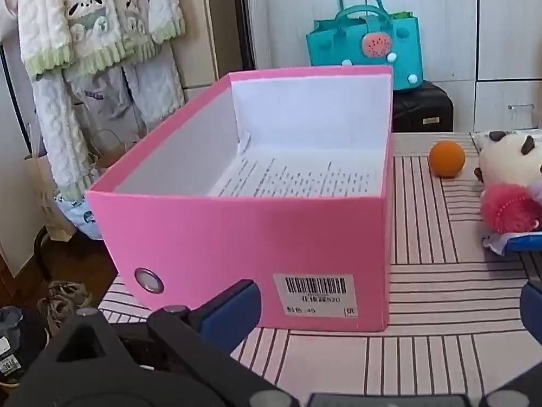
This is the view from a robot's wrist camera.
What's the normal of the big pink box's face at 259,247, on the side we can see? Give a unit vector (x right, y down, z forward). [-0.27, 0.55, -0.79]
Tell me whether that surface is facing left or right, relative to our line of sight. Left.
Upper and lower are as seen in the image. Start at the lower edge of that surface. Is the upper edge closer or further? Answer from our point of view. Closer.
